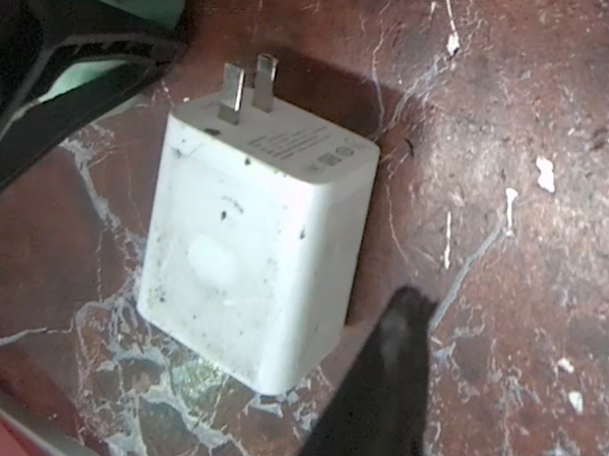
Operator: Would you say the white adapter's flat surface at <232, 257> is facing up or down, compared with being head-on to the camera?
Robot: Down
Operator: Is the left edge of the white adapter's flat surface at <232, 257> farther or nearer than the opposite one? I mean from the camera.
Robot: Farther
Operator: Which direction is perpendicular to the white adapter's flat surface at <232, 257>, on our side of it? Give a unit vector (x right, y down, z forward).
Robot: x=-0.59, y=0.34, z=-0.73
